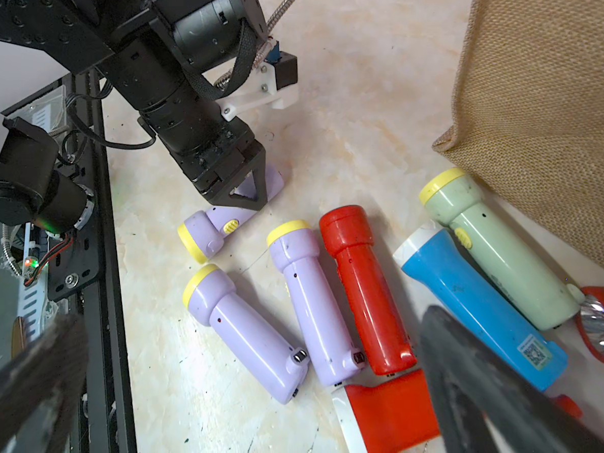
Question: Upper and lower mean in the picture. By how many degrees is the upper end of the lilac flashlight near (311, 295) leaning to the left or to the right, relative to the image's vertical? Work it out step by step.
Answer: Ends: upper (286, 223); lower (342, 381)
Result: To the left by 19°

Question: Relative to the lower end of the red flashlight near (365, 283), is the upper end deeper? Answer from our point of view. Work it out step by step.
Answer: Ends: upper (339, 207); lower (395, 373)
Axis, lower to upper (right, down, forward): [-0.25, -0.91, 0.32]
Result: Yes

